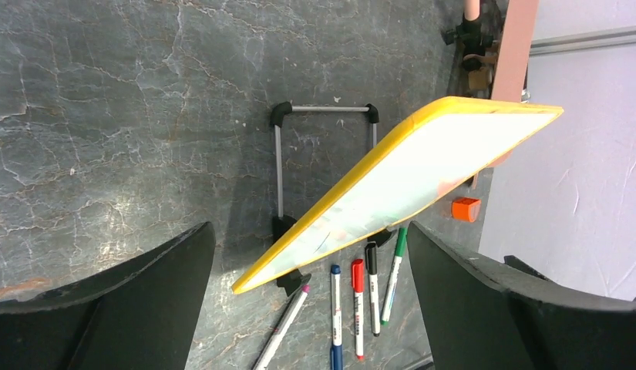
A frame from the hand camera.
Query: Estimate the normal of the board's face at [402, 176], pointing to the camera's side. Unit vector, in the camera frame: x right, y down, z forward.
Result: (0.49, 0.82, -0.30)
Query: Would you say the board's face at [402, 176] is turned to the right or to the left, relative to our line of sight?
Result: right
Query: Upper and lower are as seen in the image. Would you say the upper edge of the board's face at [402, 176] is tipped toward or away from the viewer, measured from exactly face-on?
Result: toward
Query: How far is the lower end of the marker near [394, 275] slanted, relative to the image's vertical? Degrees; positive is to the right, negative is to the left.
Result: -12
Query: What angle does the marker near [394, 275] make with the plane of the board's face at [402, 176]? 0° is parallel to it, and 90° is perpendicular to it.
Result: 45°
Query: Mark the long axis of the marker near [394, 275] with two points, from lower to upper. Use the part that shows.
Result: [383, 325] and [404, 227]
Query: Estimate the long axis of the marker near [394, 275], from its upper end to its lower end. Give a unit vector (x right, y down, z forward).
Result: (-0.23, 0.97, -0.11)
